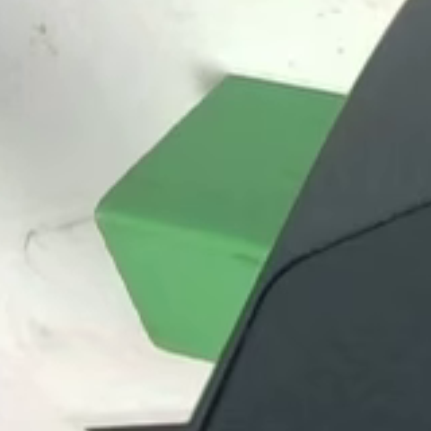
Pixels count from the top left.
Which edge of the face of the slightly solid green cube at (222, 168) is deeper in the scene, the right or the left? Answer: left
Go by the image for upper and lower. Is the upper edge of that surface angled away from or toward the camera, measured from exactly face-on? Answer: away
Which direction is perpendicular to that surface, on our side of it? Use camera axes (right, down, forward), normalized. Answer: x=-0.28, y=-0.70, z=-0.66
